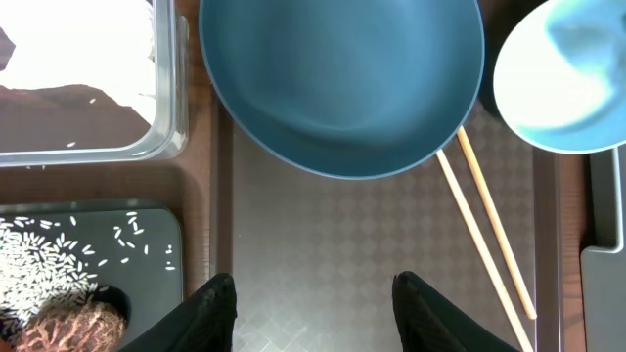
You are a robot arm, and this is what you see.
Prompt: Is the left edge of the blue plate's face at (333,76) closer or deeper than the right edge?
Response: Closer

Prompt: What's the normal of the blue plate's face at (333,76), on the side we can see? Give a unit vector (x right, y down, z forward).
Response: [0.19, -0.05, -0.98]

